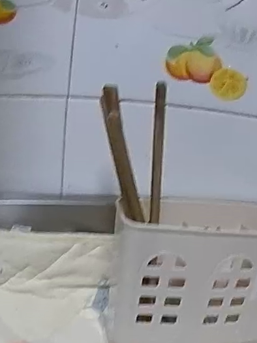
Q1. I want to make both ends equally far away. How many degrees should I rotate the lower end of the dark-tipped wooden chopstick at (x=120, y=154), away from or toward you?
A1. Turn it toward me by 19°.

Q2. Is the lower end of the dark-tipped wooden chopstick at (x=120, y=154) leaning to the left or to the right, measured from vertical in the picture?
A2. Right.

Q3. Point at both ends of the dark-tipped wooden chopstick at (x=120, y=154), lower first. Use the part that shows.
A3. (x=135, y=223) and (x=105, y=86)

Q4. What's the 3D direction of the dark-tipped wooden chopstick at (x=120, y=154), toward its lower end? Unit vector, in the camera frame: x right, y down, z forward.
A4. (0.19, 0.91, 0.36)

